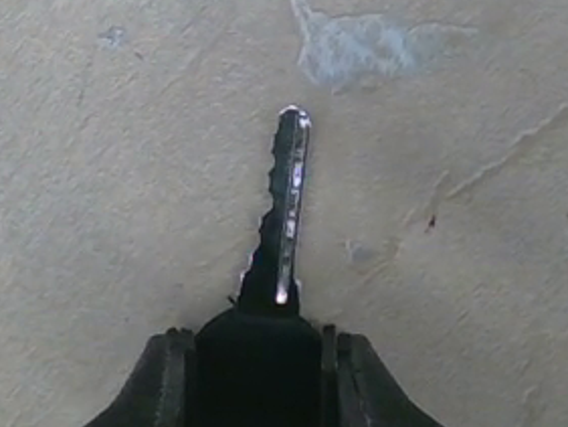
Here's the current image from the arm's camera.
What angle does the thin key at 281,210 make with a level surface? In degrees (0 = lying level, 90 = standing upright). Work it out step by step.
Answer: Ends: upper 298,108; lower 264,313
Axis, lower to upper (right, down, forward): (0.16, -0.98, -0.13)
Up: (-0.03, 0.20, -0.98)
Result: 4°
